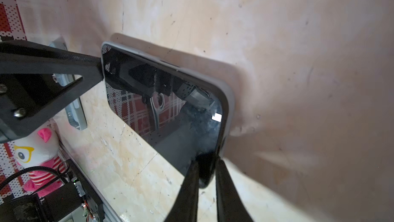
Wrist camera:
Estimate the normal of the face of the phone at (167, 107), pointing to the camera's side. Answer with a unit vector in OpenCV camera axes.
[-0.60, 0.31, -0.74]

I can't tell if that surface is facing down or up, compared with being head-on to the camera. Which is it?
Down

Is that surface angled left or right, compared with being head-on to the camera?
Left

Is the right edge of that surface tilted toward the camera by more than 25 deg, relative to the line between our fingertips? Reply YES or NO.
YES

